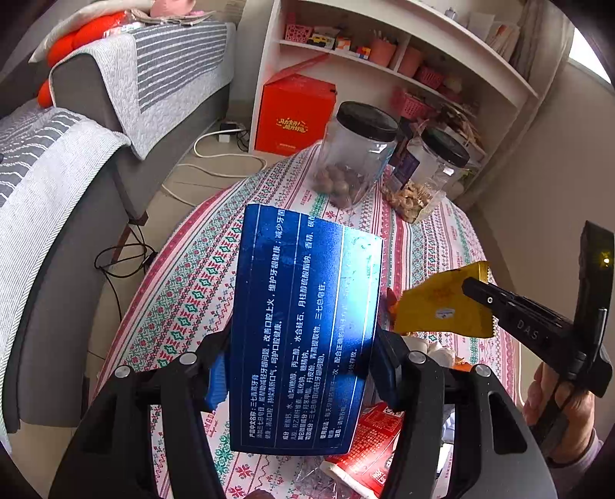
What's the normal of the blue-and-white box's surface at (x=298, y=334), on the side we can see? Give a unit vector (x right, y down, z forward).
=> [0.25, -0.11, -0.96]
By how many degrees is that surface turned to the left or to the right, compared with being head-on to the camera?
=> 13 degrees to the right.
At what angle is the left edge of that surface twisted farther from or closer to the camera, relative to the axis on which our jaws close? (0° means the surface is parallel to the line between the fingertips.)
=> 13 degrees closer to the camera.
